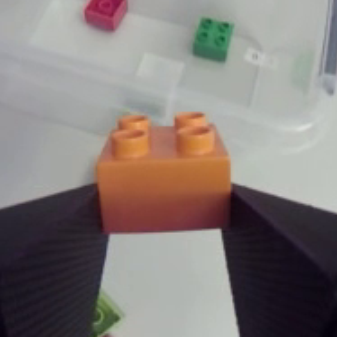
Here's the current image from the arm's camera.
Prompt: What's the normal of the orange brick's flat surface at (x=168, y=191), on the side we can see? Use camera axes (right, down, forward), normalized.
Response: x=0.01, y=0.36, z=-0.93

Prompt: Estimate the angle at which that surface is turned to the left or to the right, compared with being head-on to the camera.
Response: 0 deg

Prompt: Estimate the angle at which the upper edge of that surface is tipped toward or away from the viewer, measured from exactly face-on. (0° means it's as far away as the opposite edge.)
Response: toward the viewer by 25 deg

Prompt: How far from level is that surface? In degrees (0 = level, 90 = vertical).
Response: 36 deg

